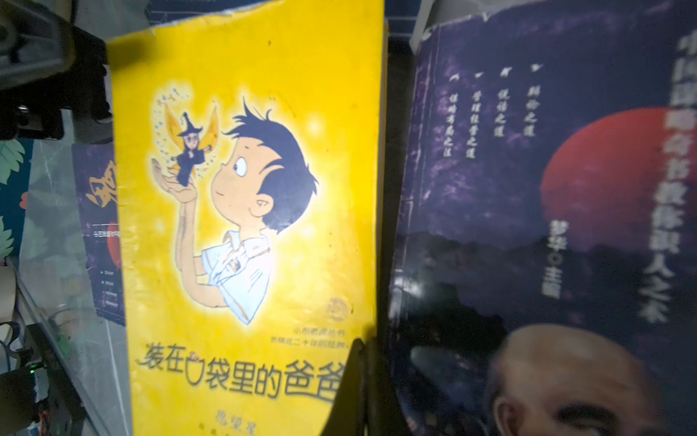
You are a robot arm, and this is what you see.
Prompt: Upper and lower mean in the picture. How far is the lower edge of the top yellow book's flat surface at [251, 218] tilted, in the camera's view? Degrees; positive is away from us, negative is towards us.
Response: 6

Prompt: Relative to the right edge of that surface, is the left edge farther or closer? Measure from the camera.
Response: Farther

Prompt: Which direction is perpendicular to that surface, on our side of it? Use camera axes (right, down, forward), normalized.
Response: x=-0.34, y=0.08, z=-0.94

